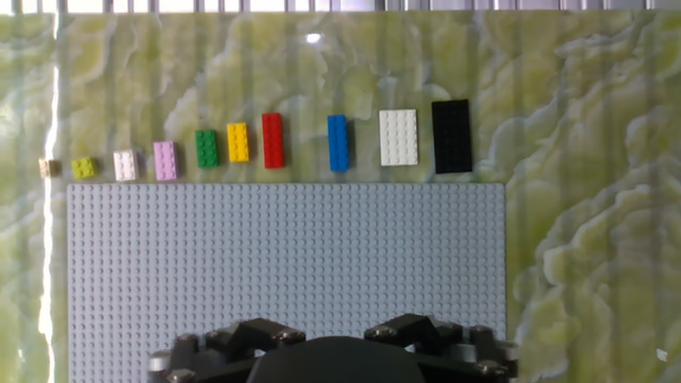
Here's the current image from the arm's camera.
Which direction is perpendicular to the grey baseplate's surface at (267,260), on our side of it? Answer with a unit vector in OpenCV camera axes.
x=0.01, y=0.00, z=-1.00
